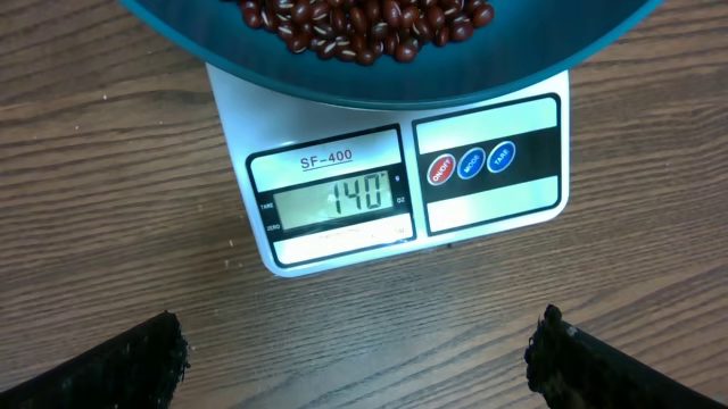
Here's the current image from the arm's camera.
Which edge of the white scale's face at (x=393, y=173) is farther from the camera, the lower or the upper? Lower.
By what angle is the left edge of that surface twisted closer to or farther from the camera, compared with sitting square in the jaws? 6 degrees closer.
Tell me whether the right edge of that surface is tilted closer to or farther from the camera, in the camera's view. Farther.
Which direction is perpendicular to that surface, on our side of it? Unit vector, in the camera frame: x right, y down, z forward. x=0.09, y=0.30, z=-0.95
